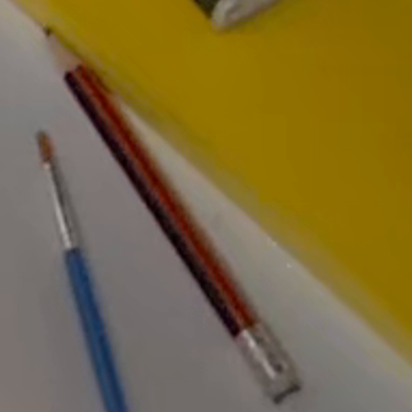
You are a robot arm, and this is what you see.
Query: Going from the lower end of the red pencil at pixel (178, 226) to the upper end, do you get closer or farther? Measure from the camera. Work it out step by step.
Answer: Ends: upper (68, 59); lower (290, 396)
Axis, lower to upper (right, down, forward): (-0.54, -0.78, 0.30)
Result: Farther.
